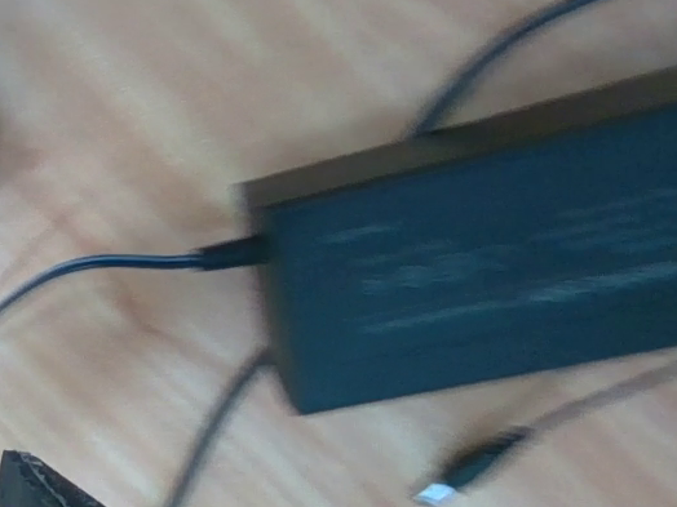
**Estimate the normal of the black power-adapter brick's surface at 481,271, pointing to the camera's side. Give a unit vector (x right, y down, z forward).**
[0.28, 0.25, -0.93]

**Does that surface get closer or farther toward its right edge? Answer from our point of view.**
farther

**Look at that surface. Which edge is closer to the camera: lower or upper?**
upper

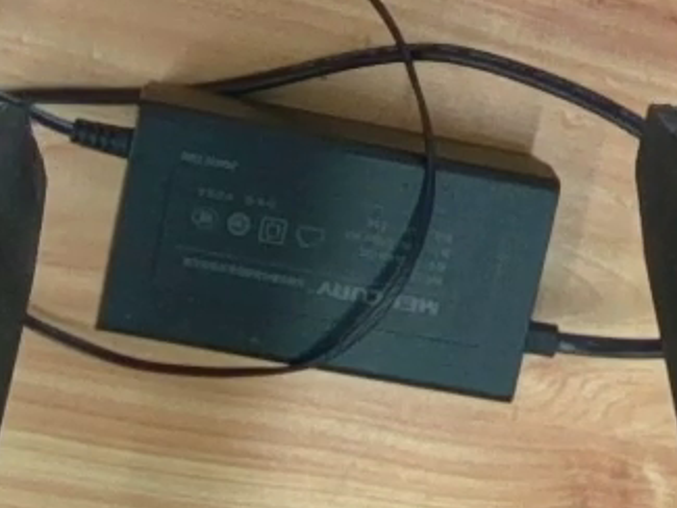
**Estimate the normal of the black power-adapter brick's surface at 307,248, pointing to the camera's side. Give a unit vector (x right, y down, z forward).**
[0.05, 0.28, -0.96]

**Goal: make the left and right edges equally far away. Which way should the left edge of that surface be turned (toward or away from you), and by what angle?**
turn it 2° away from me

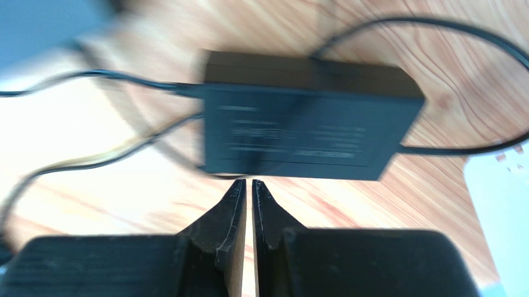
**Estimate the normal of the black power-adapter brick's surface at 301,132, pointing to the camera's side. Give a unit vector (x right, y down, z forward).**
[0.02, 0.65, -0.76]

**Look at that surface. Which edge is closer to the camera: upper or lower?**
upper

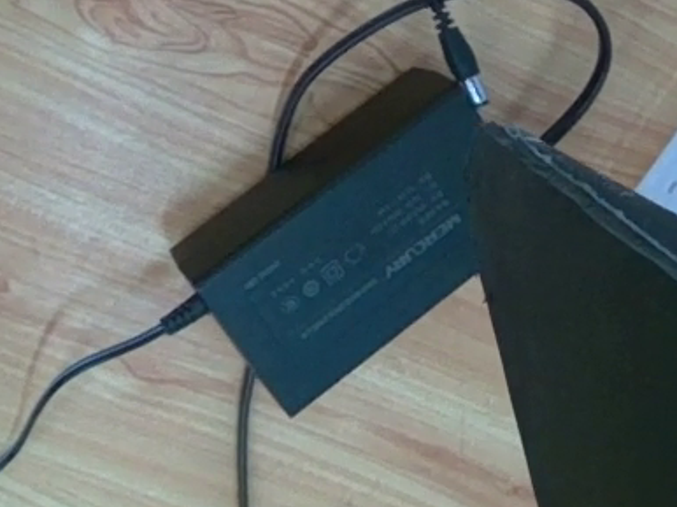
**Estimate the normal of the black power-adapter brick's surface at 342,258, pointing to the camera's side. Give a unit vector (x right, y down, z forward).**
[0.37, 0.30, -0.88]

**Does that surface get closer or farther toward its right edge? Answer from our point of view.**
farther

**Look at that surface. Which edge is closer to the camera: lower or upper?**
upper

